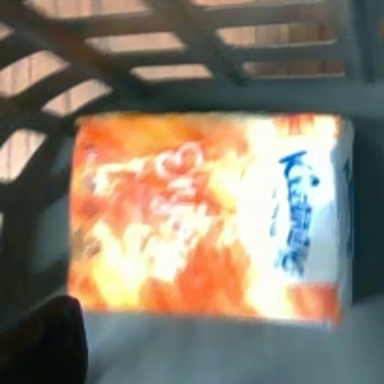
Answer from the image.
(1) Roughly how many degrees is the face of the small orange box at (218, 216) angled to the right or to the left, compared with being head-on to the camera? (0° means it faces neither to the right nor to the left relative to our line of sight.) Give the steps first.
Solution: Normal (right, down, forward): (-0.33, -0.02, -0.94)
Result: 17° to the left
